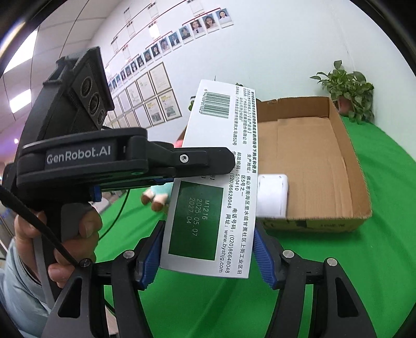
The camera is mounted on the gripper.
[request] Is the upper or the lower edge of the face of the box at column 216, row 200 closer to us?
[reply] lower
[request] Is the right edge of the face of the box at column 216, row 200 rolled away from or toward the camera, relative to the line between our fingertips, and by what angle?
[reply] 5 degrees away
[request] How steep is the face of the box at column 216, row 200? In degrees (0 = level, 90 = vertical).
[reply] 46 degrees
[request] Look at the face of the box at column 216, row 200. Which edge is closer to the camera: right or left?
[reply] left
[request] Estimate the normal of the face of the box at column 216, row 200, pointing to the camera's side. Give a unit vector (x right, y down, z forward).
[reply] x=0.10, y=-0.38, z=-0.92
